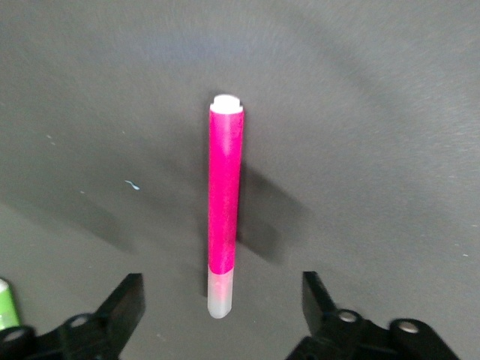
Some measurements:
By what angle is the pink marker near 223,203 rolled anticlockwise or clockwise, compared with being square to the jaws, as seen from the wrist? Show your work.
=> Ends: lower 219,318; upper 227,94
Axis, upper to lower (right, down, forward): x=-0.06, y=0.91, z=0.42
Fingers: x=0.01, y=-0.08, z=1.00
Result: 5 deg clockwise.
